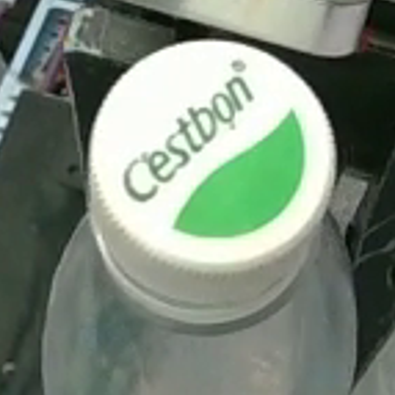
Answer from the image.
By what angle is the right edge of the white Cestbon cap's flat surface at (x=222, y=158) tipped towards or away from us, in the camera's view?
away from us by 4°
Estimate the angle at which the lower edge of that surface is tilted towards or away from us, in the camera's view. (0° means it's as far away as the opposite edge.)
towards us by 21°
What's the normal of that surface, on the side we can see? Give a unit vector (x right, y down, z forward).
x=0.04, y=-0.32, z=-0.95
